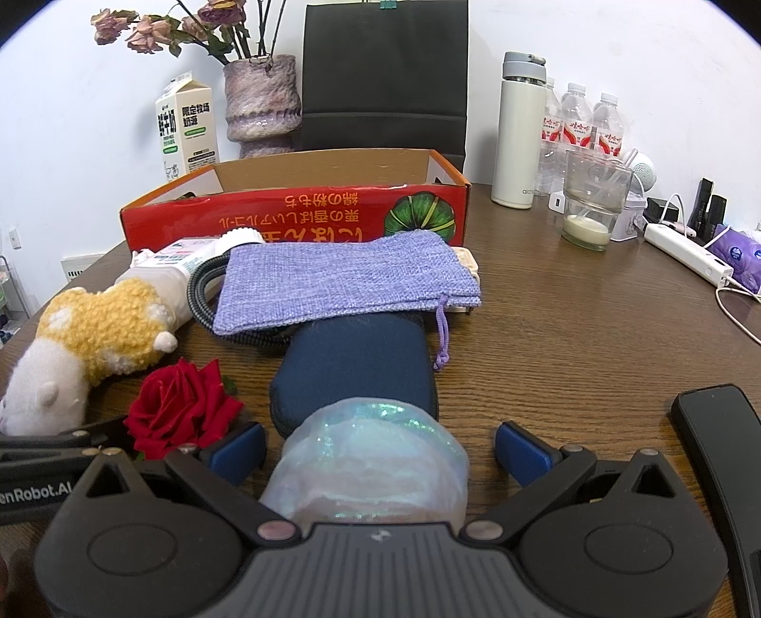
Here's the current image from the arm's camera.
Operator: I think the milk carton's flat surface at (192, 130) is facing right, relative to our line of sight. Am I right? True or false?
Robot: True.
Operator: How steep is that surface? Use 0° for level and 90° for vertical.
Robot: 89°.
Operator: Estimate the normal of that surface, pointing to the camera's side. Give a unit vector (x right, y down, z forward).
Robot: x=0.86, y=0.26, z=-0.43
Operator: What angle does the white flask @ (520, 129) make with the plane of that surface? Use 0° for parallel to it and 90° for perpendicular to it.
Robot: 2°.
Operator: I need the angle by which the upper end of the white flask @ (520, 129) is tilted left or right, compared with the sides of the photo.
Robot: Right by 6°.
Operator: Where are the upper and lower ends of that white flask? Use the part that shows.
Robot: (526, 53) and (510, 207)
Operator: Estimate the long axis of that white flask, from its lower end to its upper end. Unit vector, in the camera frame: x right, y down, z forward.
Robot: x=0.02, y=-0.84, z=-0.54
